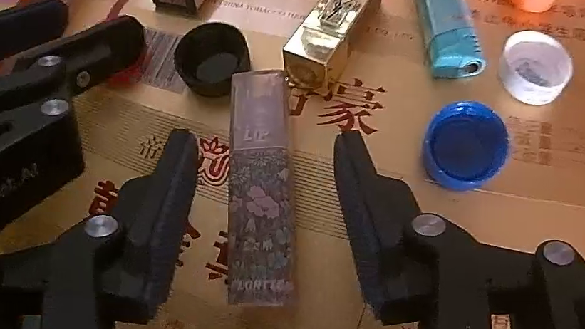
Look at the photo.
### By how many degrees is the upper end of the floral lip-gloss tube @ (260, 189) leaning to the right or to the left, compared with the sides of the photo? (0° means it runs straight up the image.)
0 degrees.

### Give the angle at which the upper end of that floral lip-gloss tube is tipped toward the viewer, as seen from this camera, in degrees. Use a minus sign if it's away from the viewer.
-16

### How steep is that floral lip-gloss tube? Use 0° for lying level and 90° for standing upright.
5 degrees.

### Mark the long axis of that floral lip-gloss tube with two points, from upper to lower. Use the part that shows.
(261, 70) and (259, 307)

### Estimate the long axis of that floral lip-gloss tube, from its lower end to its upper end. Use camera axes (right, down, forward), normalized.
[-0.02, -0.95, 0.31]

